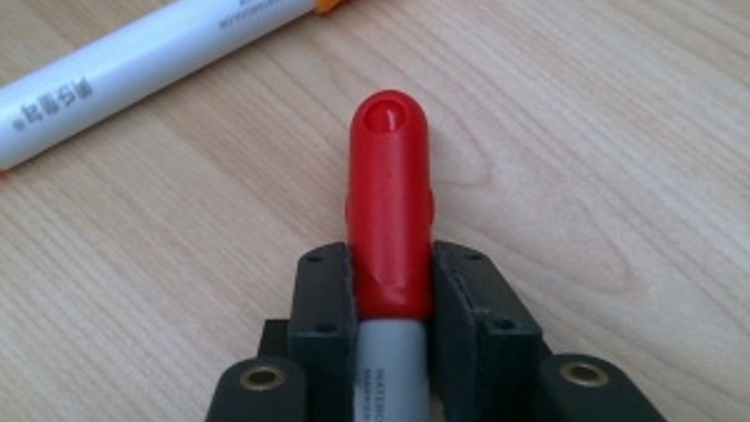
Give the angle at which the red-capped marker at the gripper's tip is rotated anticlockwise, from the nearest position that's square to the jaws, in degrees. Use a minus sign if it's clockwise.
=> 1
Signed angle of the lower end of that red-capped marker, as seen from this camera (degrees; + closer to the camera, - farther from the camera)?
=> 19
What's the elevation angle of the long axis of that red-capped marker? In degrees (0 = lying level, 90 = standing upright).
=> 0 degrees
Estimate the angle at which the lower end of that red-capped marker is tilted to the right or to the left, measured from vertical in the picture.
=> to the right by 2 degrees
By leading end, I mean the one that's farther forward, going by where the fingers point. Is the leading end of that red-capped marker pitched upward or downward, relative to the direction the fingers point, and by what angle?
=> upward by 58 degrees
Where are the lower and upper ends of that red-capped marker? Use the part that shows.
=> <392, 319> and <386, 91>
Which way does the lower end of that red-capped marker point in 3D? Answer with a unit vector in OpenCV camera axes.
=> (0.02, 0.95, -0.30)
